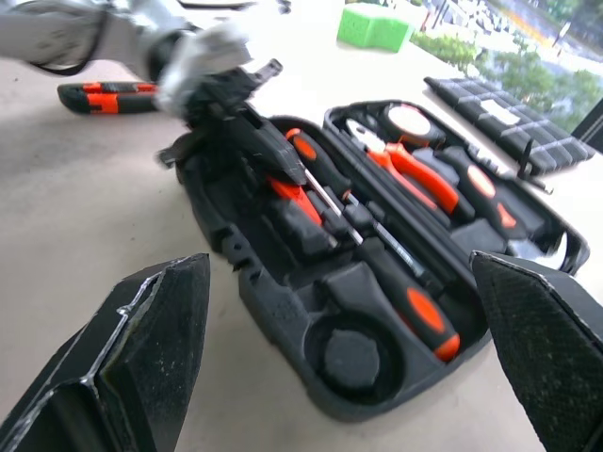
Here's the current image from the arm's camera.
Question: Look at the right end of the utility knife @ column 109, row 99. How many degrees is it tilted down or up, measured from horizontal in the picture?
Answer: up by 1 degree

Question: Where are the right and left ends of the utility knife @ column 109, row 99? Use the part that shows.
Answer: column 156, row 97 and column 58, row 100

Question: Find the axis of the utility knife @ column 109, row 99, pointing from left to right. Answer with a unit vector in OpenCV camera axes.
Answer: (0.90, -0.15, 0.40)

